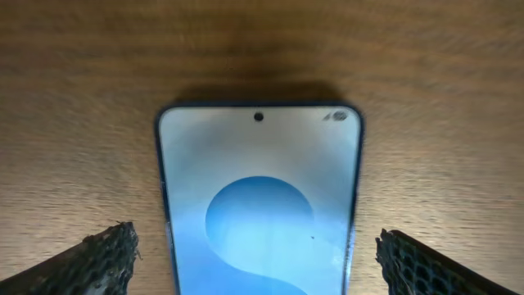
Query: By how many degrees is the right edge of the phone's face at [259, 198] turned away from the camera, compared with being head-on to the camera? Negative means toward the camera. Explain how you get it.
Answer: Normal (right, down, forward): x=-0.01, y=0.29, z=-0.96
Result: -1
